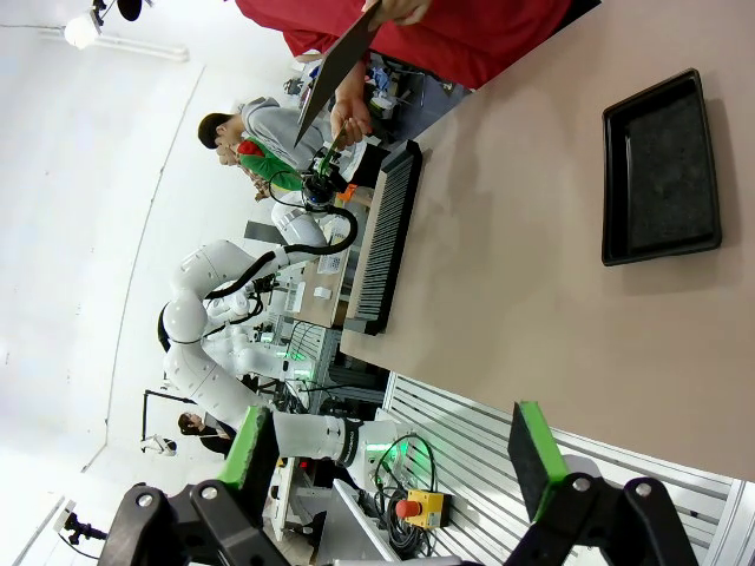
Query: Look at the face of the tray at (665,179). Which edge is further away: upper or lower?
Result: The upper edge
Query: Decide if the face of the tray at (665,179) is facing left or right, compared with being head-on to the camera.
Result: Left
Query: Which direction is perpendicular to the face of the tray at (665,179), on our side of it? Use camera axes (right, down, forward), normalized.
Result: (-0.93, -0.23, -0.30)
